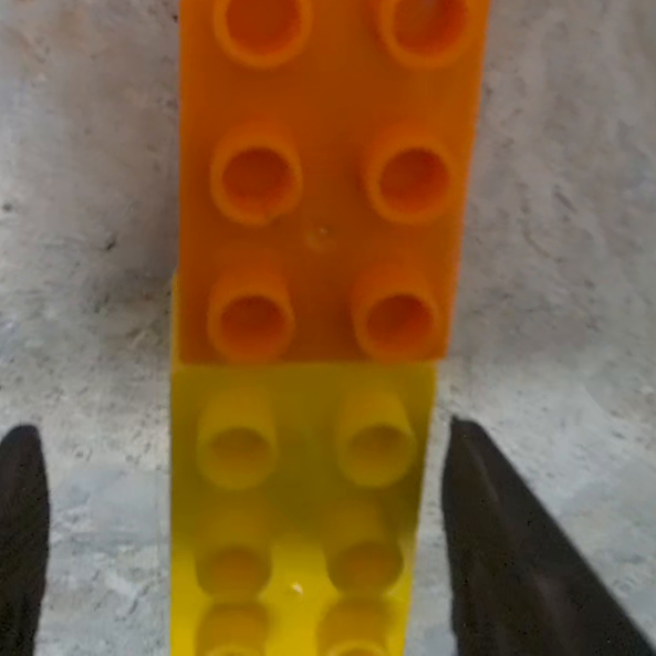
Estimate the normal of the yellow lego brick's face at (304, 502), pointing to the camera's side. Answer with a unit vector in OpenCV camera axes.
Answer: (0.15, 0.56, -0.81)
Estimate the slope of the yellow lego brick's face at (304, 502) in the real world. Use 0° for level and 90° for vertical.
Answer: 2 degrees
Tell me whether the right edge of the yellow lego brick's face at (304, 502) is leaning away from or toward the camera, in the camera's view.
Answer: away
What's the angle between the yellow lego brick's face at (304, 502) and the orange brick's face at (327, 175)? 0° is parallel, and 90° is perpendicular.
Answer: 2 degrees
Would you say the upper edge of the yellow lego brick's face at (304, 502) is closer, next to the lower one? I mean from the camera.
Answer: yes
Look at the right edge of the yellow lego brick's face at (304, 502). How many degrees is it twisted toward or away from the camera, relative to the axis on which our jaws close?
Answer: 3 degrees away
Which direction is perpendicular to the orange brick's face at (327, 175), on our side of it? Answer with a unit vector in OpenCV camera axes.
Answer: (0.16, 0.58, -0.80)
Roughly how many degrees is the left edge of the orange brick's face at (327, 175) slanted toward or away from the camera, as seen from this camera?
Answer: 11 degrees toward
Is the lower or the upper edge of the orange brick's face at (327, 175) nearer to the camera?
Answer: upper
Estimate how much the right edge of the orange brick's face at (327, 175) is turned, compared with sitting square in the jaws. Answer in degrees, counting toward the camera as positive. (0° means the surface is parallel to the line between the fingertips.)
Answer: -4
